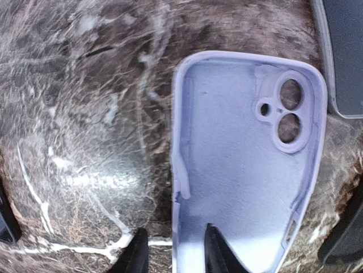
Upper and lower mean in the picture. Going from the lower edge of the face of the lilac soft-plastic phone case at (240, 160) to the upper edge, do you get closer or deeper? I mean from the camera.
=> Closer.
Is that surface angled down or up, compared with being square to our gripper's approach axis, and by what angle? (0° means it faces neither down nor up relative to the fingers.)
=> 13° up.
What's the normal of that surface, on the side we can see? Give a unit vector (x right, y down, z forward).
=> x=0.00, y=0.22, z=-0.98
